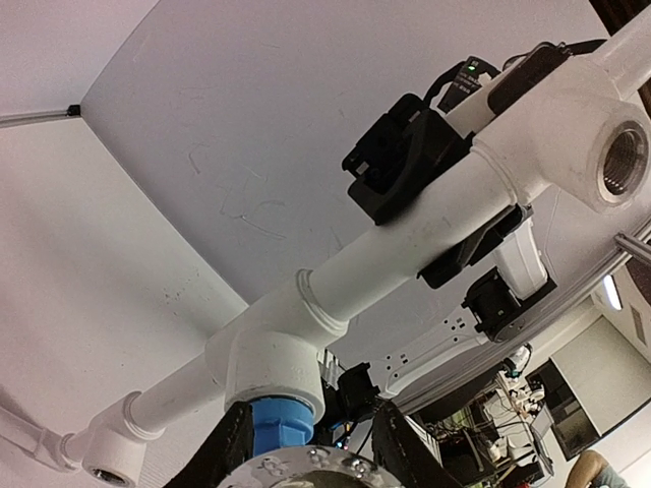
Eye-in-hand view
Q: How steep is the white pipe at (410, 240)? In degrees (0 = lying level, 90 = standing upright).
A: 88°
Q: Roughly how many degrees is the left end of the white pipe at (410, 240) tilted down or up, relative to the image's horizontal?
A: down by 37°
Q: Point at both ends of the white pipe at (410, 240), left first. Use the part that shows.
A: (320, 306) and (496, 172)
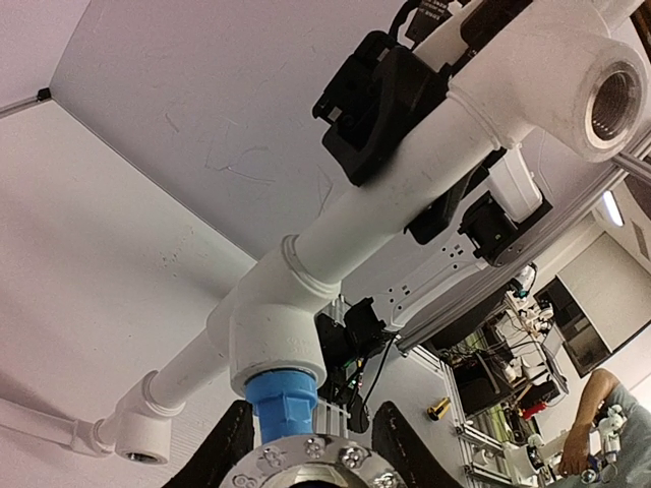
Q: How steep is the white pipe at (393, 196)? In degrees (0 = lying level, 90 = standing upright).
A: 88°
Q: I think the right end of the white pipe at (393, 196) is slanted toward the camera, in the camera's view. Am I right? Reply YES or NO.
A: YES
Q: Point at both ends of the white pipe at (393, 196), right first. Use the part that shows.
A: (477, 120) and (308, 271)
